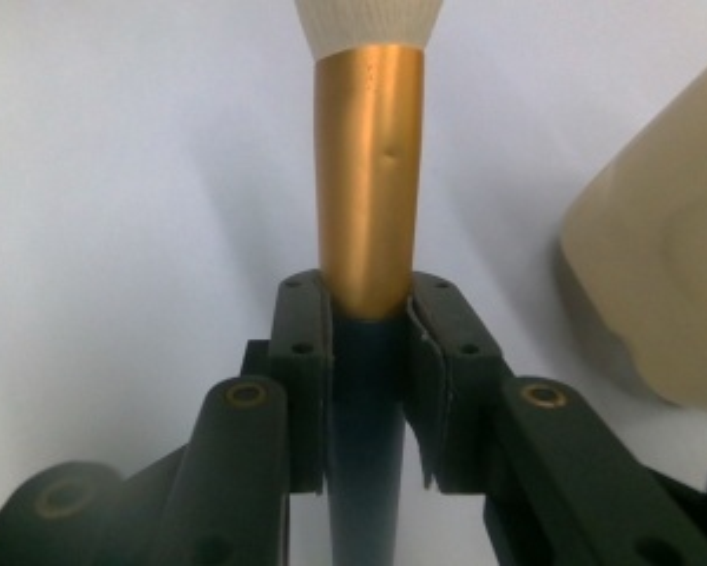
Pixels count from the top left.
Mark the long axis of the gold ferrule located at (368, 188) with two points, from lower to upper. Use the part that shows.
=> (366, 319) and (370, 45)
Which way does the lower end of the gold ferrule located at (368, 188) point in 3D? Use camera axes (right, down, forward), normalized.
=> (-0.01, 0.96, 0.28)
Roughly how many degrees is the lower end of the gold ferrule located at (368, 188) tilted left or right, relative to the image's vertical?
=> 1 deg left.
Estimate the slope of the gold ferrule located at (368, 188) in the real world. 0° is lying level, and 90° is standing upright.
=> 35 deg.
